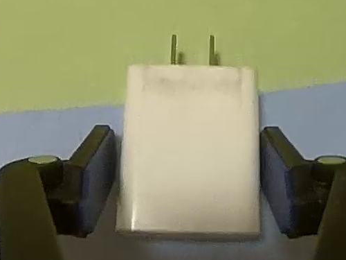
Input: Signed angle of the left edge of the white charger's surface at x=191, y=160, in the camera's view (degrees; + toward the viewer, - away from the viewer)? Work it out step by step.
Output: Normal (right, down, forward): x=-0.05, y=-0.23, z=-0.97
Result: -1
